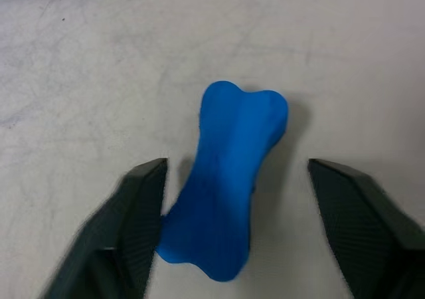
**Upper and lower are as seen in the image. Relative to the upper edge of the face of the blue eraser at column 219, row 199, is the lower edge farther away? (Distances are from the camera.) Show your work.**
Normal (right, down, forward): [-0.14, -0.37, -0.92]
Result: no

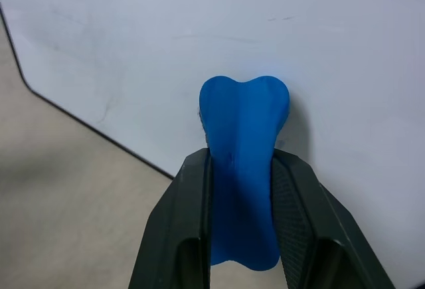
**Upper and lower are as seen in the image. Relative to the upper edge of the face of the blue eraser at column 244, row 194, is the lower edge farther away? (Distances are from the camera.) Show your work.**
Normal (right, down, forward): [-0.19, 0.10, -0.98]
Result: yes

